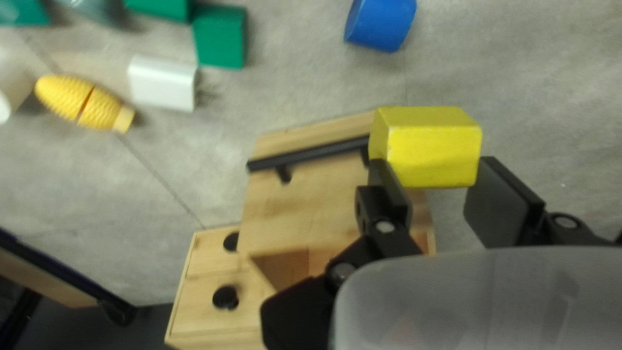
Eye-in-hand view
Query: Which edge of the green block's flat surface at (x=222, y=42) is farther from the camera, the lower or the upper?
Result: the lower edge
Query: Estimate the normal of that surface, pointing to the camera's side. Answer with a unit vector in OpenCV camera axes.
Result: [0.02, 0.77, -0.64]
